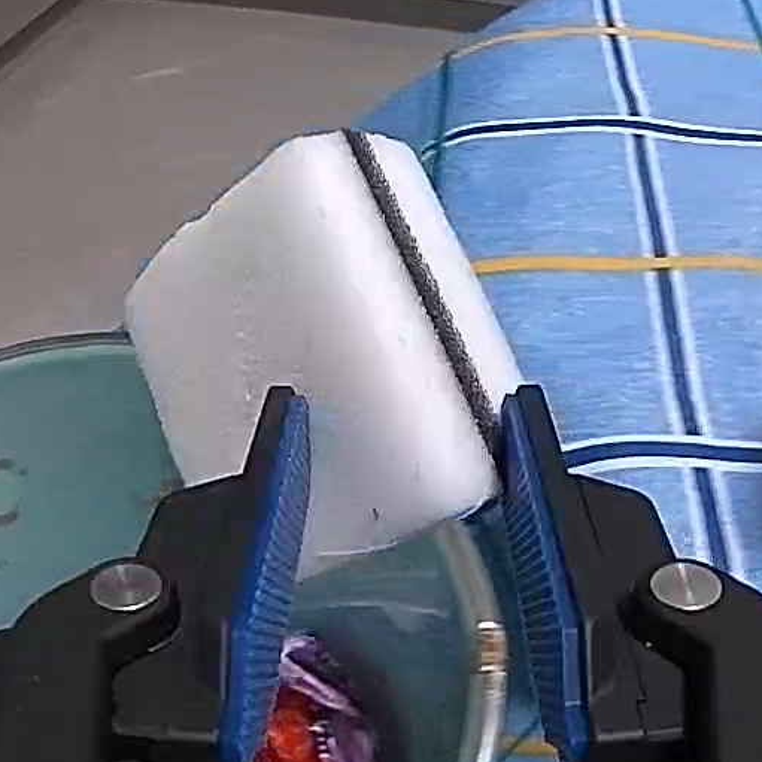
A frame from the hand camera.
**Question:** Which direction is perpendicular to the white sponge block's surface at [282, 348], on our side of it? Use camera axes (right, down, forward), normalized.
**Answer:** (-0.64, 0.13, -0.76)

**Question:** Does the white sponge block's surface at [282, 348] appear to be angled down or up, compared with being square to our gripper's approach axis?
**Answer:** up

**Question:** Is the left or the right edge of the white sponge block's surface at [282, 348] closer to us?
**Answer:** right

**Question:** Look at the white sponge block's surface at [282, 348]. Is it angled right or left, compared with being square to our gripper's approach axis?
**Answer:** left

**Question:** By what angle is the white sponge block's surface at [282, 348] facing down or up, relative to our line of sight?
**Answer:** down by 8 deg

